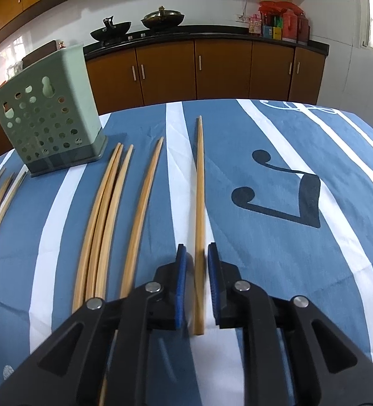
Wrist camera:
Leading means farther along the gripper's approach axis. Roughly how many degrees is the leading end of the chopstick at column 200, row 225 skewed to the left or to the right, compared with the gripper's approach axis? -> to the right by 1 degree
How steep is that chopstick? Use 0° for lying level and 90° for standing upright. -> 0 degrees
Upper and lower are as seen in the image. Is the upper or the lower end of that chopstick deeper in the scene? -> the upper end
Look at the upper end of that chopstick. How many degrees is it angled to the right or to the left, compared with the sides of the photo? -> 0 degrees
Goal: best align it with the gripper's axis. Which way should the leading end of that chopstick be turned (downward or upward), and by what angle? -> turn it downward by 35 degrees
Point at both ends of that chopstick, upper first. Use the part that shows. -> column 200, row 116 and column 198, row 334
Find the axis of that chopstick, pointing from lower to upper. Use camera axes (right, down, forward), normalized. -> x=0.05, y=-0.76, z=0.64
